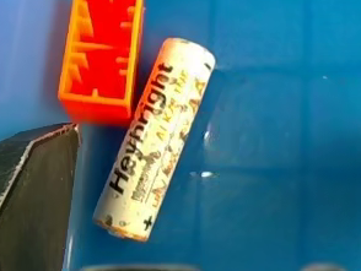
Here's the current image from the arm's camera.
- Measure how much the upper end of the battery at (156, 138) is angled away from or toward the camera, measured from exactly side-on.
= 5° away
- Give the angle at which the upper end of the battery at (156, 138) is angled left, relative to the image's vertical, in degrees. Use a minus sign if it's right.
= -20
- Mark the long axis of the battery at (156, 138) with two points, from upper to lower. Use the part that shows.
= (191, 42) and (121, 236)
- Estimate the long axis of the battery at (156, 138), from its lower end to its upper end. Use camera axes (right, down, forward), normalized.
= (0.33, -0.94, 0.11)
